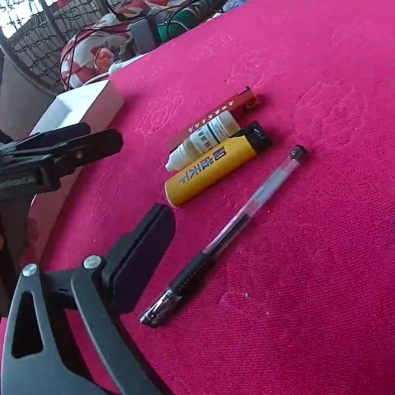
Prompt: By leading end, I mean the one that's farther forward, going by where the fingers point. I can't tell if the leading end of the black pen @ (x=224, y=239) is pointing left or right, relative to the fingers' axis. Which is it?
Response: right

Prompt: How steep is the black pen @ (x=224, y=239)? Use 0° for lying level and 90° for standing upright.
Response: 2°

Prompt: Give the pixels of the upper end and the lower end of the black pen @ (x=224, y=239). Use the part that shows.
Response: (x=302, y=146) and (x=145, y=327)

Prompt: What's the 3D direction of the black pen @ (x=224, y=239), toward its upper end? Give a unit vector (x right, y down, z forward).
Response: [0.67, -0.74, -0.03]

